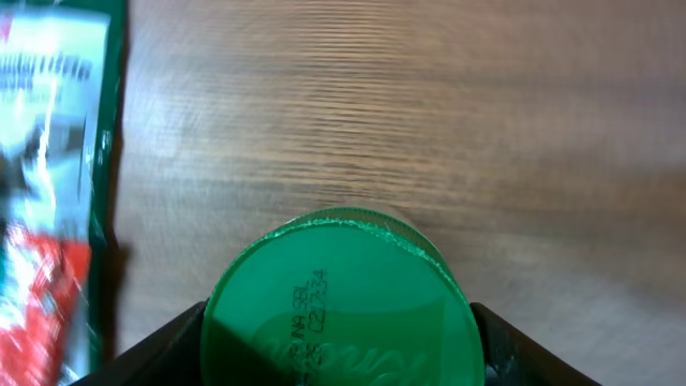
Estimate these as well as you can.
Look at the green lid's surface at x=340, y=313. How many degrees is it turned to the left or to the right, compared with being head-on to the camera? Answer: 4 degrees to the left.
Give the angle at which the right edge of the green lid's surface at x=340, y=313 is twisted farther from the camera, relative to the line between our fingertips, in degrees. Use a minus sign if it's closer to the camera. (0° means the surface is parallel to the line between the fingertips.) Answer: -4
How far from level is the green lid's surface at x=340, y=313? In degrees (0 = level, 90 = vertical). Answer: 1 degree.
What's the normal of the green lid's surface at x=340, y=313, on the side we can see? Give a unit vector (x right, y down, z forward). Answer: x=-0.06, y=0.00, z=-1.00
